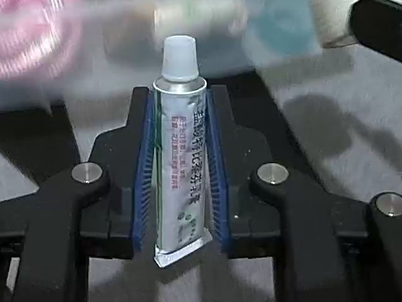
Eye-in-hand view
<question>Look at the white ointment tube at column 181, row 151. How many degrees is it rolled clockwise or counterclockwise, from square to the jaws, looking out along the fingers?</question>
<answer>CCW by 3 deg</answer>
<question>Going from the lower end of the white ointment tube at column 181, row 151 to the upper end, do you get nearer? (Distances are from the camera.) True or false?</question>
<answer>true</answer>
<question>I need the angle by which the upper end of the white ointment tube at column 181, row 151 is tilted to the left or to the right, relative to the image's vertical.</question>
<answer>left by 2 deg</answer>
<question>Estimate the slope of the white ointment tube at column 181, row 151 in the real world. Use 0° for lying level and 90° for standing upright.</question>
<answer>44 deg</answer>
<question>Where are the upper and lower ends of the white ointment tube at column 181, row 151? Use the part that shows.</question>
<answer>column 176, row 35 and column 186, row 267</answer>
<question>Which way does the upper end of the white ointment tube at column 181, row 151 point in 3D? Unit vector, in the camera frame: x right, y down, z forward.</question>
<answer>(-0.03, -0.91, -0.41)</answer>
